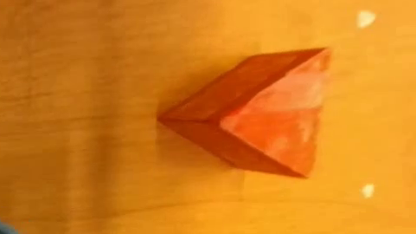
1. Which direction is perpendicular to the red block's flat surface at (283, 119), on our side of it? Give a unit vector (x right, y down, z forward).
(0.47, 0.03, -0.88)
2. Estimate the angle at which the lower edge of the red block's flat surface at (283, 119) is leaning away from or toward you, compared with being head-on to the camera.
away from me by 3°
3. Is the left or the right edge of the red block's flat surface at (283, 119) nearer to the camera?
the left edge
